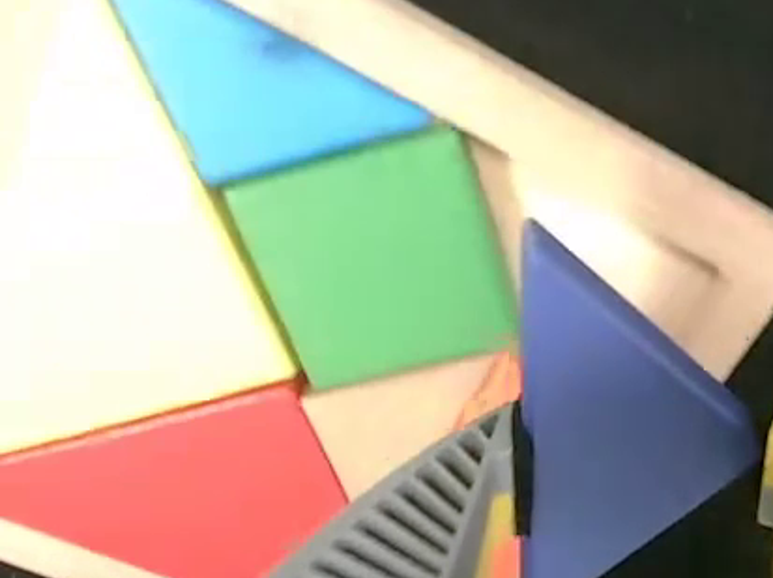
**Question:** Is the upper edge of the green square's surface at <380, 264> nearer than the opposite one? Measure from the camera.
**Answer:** yes

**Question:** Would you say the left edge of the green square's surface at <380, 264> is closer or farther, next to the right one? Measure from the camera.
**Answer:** farther

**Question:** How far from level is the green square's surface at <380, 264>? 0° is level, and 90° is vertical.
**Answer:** 1 degree

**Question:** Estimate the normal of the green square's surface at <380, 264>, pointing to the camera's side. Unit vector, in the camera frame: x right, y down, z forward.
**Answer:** (-0.16, 0.41, -0.90)

